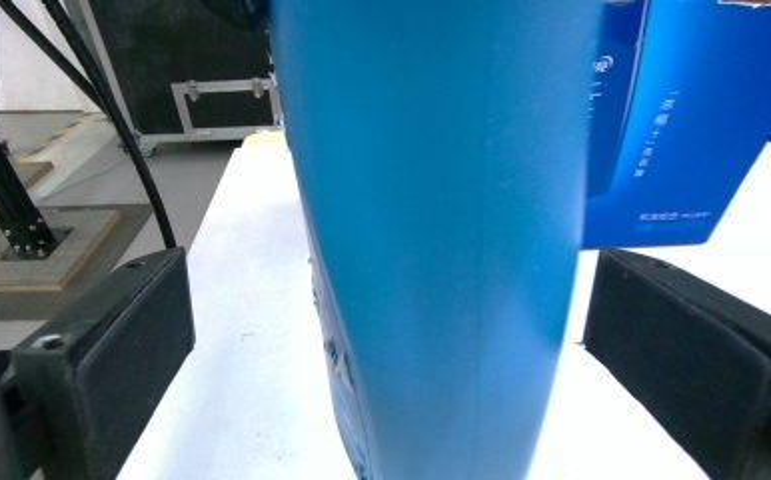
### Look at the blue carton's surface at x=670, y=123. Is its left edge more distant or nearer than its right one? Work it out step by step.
Normal (right, down, forward): [0.08, 0.63, -0.78]
Result: nearer

